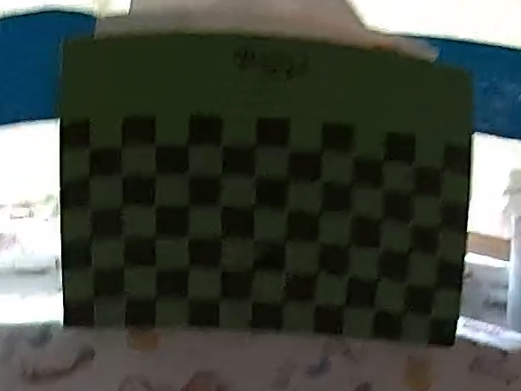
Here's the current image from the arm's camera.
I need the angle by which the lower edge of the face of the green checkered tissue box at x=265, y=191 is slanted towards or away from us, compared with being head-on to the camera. 2 degrees towards
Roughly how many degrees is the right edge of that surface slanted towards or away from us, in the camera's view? 6 degrees away
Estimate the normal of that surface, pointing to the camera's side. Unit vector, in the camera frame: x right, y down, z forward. [0.09, -0.04, -1.00]
